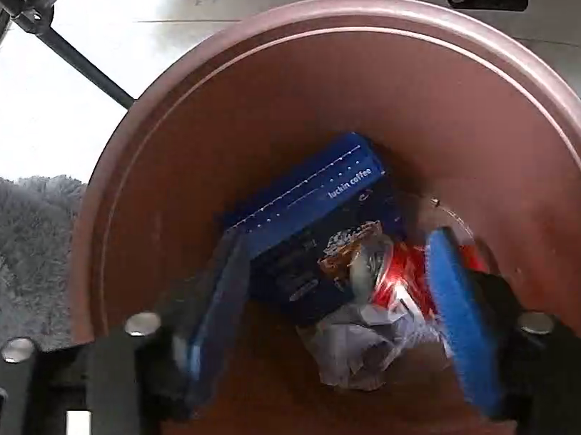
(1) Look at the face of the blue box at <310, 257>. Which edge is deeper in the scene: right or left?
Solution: right
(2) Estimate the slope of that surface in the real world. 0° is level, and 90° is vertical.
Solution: 54 deg
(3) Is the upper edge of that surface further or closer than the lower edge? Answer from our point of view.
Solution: closer
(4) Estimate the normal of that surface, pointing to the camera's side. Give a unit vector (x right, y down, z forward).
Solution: [0.29, 0.47, -0.83]
